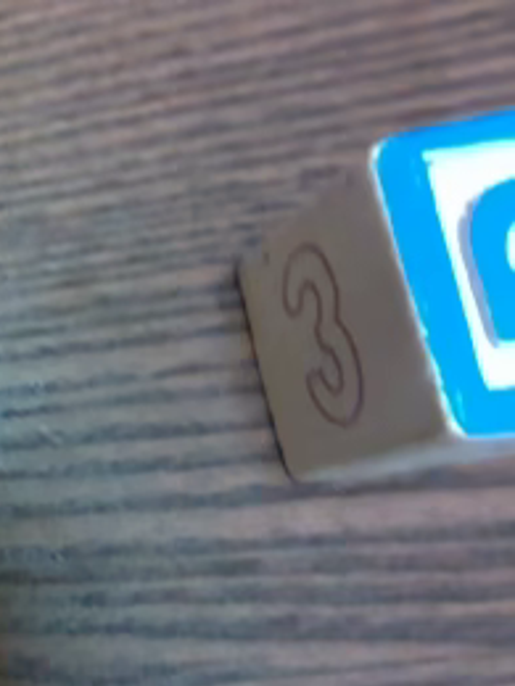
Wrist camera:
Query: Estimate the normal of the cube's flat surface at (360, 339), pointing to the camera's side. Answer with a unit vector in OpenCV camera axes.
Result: (-0.90, 0.13, -0.41)
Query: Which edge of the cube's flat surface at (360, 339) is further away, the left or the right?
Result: left
